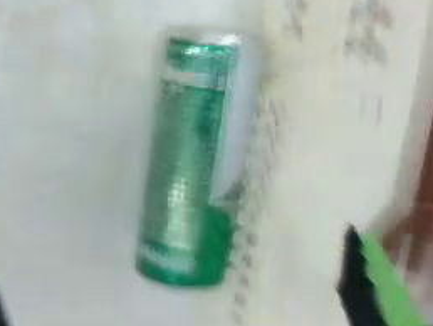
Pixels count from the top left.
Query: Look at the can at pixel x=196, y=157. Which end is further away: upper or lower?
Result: lower
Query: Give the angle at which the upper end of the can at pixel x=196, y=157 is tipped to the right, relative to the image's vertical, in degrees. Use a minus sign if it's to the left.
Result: 8
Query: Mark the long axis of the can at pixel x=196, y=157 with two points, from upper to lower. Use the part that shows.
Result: x=213, y=29 and x=179, y=286
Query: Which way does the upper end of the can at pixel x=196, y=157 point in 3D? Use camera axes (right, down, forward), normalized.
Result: x=0.13, y=-0.95, z=-0.27
